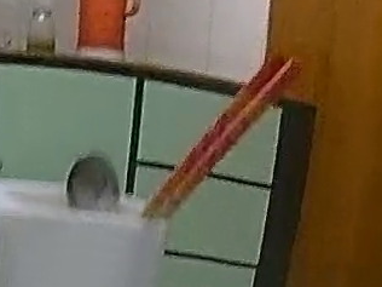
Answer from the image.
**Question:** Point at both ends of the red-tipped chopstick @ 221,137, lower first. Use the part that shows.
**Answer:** 149,218 and 293,59

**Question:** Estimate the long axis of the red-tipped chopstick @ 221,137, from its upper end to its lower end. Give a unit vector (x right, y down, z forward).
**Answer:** (-0.64, 0.76, 0.14)

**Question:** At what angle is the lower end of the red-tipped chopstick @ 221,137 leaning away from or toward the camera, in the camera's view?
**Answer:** Away by 6 degrees.

